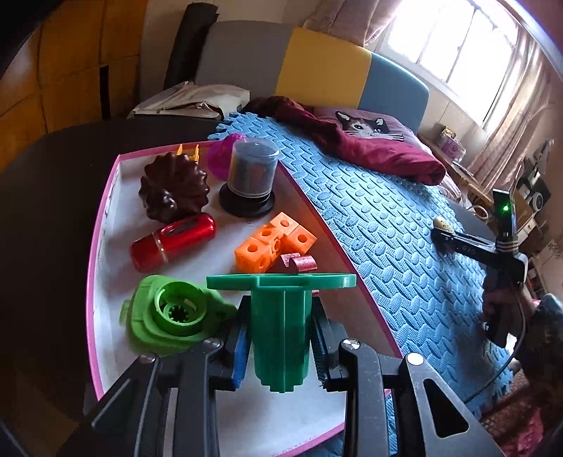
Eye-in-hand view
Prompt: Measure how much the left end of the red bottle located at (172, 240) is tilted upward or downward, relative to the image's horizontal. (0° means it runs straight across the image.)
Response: 29° downward

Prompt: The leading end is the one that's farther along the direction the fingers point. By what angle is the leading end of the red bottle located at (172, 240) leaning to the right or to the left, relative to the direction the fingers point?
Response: 46° to the right

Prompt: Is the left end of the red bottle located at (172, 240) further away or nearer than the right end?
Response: nearer

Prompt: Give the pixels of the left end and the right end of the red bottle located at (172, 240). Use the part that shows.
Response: (133, 263) and (213, 219)

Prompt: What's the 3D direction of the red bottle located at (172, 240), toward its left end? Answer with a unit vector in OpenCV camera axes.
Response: (-0.68, 0.41, -0.61)

